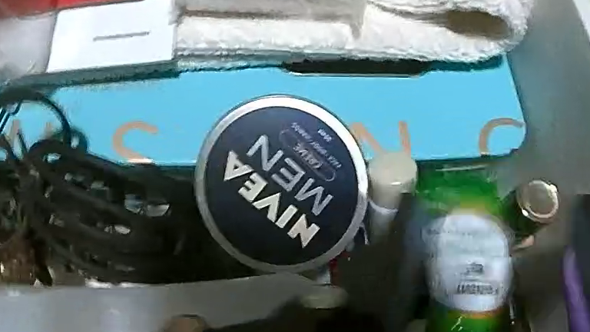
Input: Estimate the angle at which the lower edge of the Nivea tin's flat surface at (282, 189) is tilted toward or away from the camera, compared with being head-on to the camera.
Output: Away by 6°
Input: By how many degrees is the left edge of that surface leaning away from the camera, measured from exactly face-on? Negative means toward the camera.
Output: -1
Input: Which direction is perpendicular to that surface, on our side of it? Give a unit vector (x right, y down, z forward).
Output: x=0.05, y=0.06, z=-1.00
